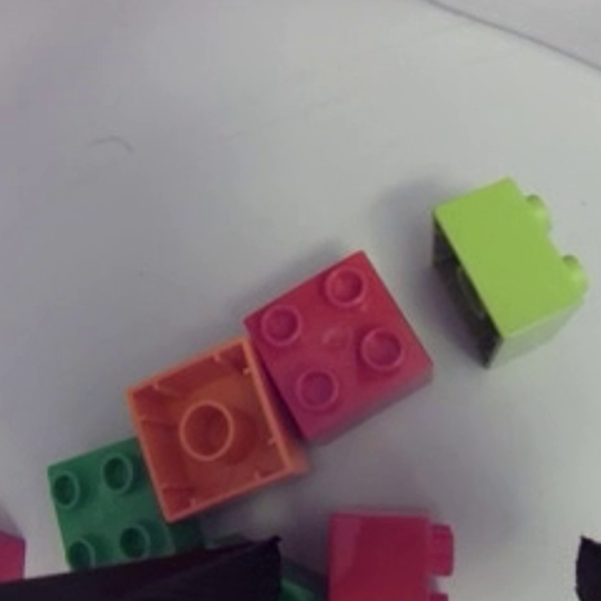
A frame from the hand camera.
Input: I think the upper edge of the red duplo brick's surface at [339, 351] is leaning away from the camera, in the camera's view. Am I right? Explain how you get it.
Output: Normal (right, down, forward): [-0.23, -0.32, -0.92]
Result: yes
